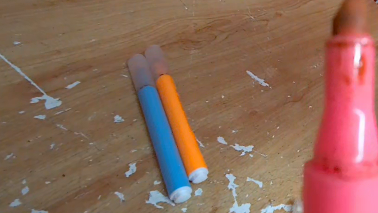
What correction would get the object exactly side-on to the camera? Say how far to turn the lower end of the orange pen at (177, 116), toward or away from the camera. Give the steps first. Ends: lower (200, 182); upper (151, 45)
Axis, upper to lower (right, down, forward): x=0.28, y=0.75, z=-0.60
Result: Turn it 37 deg away from the camera.
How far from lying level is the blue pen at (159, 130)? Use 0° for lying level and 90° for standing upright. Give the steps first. Ends: upper (134, 54); lower (183, 201)
Axis, lower to upper (right, down, forward): x=-0.28, y=-0.76, z=0.59
Up: x=0.15, y=-0.63, z=-0.76
Result: 1 deg.
